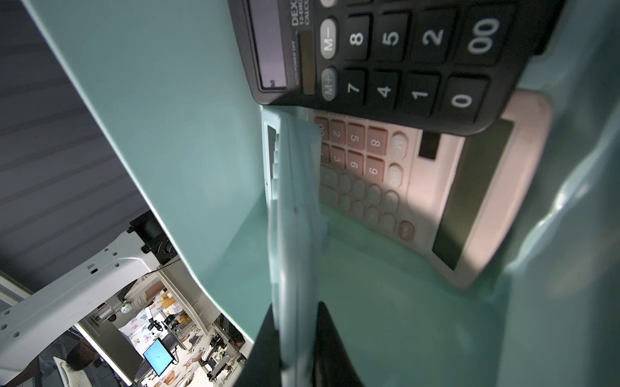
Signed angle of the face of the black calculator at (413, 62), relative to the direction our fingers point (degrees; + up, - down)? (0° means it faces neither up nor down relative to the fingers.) -13
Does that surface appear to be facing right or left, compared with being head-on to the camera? left
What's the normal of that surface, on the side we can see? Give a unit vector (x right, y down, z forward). (-0.52, 0.54, -0.66)
